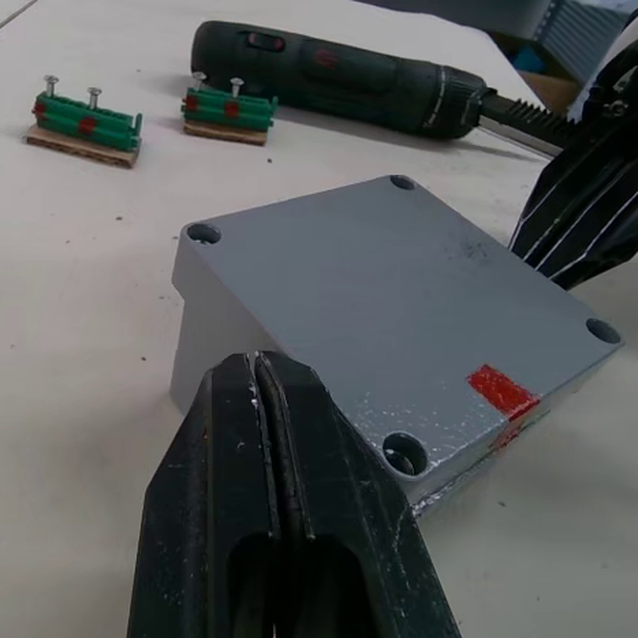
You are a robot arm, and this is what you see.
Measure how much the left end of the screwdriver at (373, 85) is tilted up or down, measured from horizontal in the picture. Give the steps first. Ends: left (193, 44); right (574, 133)
Result: Up by 13 deg
